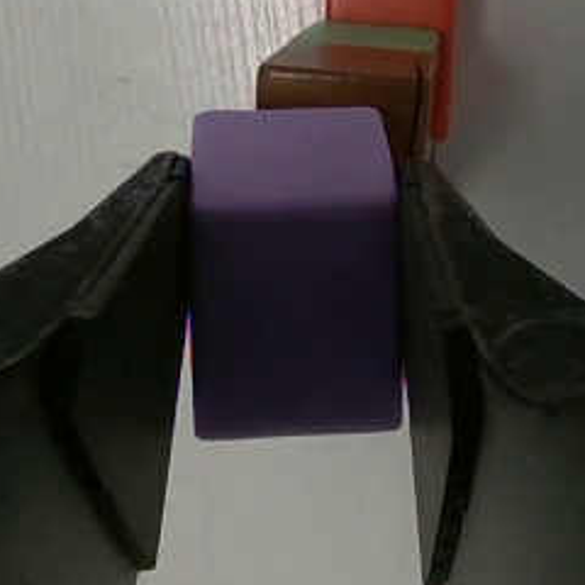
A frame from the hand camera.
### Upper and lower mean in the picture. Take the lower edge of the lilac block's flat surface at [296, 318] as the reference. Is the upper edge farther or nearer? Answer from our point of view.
Nearer.

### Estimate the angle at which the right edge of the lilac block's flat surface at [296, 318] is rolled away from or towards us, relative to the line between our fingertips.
Away from us by 7°.

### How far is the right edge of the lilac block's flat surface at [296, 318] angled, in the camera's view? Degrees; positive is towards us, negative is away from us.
-4

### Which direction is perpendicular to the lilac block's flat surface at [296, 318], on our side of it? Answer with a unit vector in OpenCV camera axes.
x=0.07, y=0.41, z=-0.91

